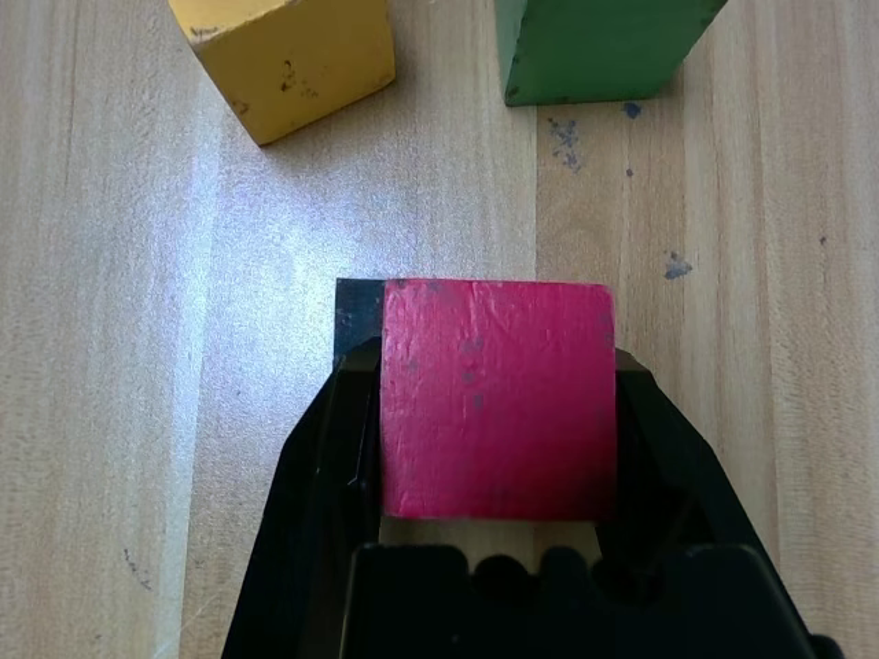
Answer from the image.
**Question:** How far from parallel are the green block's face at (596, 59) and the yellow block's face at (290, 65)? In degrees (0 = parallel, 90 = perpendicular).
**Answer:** 24°

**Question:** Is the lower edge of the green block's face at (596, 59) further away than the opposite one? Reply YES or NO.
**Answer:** YES

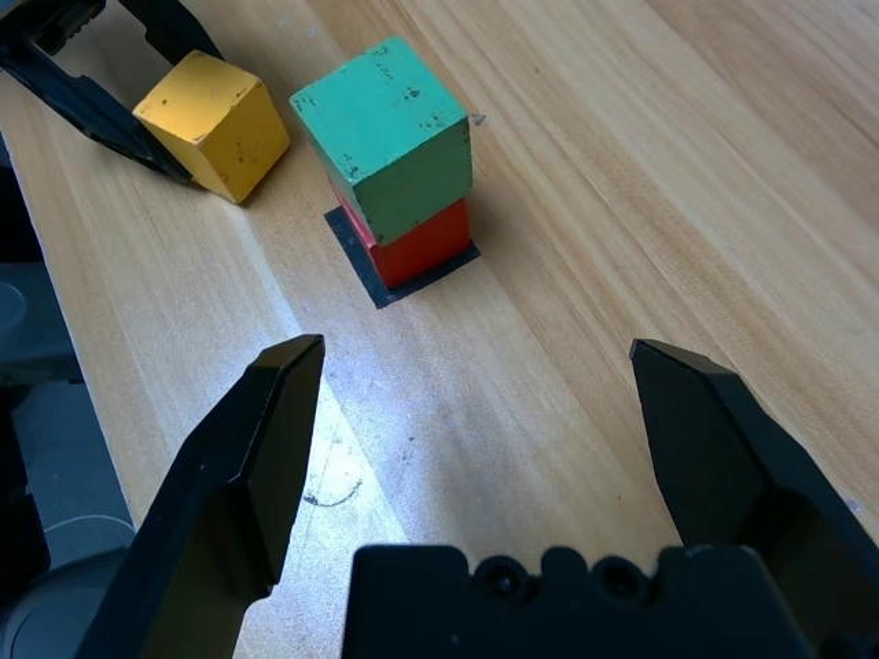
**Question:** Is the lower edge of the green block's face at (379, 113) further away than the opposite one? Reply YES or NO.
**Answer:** NO

